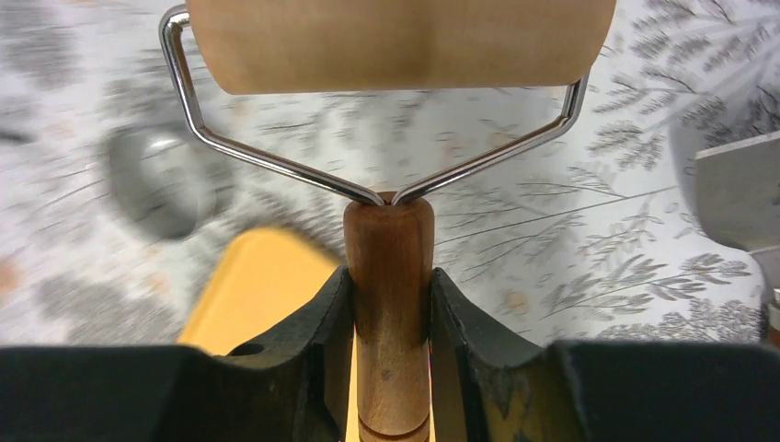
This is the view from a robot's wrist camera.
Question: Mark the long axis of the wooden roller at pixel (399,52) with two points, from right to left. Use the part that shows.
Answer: (606,51) and (195,54)

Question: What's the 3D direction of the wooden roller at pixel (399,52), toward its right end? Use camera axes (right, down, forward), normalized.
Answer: (1.00, -0.03, 0.04)

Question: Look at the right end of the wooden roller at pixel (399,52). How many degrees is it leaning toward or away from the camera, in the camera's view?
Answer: away from the camera by 5 deg

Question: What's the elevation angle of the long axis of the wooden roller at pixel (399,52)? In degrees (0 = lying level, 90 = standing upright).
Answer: 14 deg

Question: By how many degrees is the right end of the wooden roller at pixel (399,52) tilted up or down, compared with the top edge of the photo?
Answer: 0 deg

